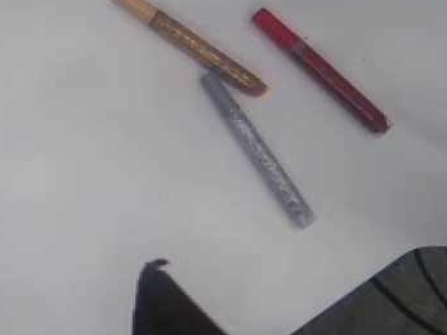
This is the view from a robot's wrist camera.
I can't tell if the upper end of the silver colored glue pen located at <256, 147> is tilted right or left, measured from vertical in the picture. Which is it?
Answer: Left.
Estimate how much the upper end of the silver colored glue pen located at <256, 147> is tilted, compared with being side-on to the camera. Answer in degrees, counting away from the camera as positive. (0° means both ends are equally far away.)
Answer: -10
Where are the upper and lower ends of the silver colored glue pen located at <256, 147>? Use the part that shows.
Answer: <206, 73> and <309, 225>
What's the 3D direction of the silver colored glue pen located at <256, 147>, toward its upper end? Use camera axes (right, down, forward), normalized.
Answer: [-0.53, -0.83, -0.17]
